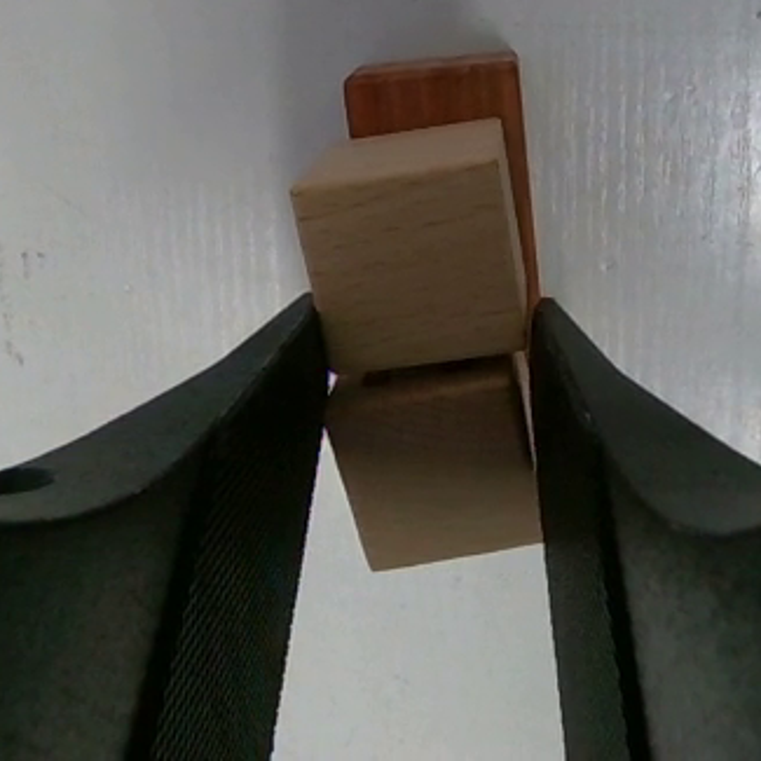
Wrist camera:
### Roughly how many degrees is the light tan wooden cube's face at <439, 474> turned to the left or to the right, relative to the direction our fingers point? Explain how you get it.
Normal (right, down, forward): [-0.09, 0.50, -0.86]
Fingers: [0.06, -0.88, 0.48]
Result: 0°

